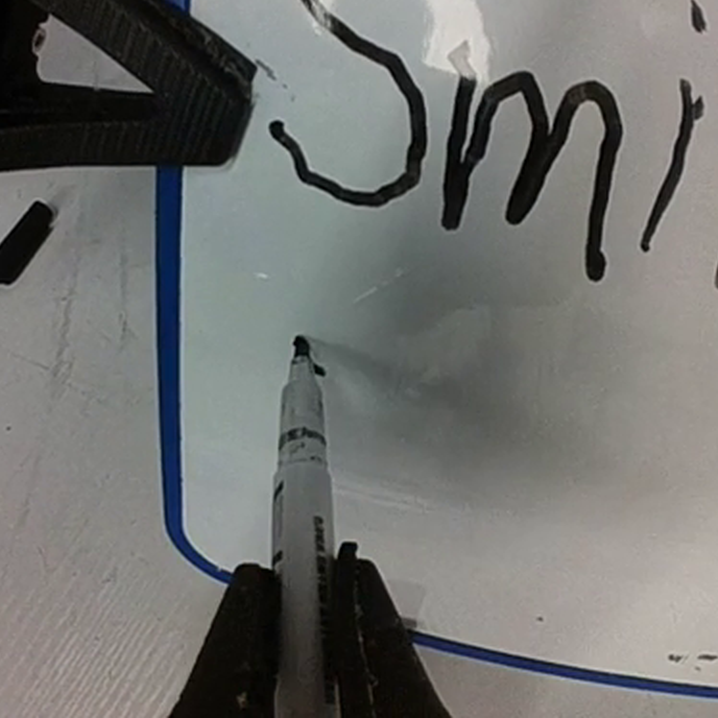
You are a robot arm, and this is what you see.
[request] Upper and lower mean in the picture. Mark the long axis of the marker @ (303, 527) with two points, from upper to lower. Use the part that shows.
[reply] (303, 336) and (302, 717)
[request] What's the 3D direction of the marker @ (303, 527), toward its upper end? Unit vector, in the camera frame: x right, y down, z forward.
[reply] (-0.07, -0.62, 0.78)
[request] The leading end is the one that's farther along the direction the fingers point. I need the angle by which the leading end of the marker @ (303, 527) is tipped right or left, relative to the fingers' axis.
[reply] 0 deg
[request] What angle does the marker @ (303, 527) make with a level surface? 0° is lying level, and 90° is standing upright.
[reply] 31 deg
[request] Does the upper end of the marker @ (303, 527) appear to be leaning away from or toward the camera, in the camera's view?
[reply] away
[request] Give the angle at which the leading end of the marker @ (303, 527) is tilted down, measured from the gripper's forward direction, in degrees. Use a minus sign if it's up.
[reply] -3
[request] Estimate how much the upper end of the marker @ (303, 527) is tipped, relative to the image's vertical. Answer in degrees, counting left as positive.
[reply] 0
